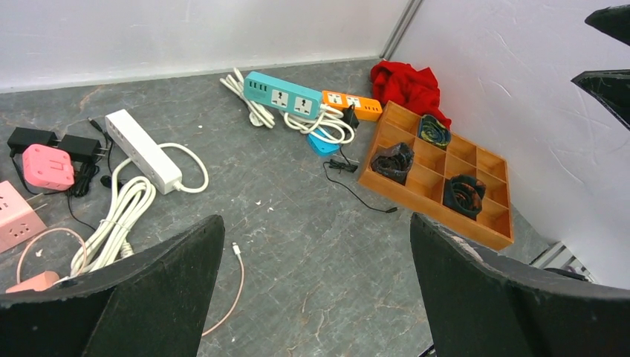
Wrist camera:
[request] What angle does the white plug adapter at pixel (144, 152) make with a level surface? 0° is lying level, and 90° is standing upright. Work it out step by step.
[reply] Ends: upper (110, 113); lower (175, 188)
Axis, lower to upper (right, down, forward): (-0.69, -0.71, 0.15)
Up: (0.30, -0.56, -0.77)
Result: 4 degrees
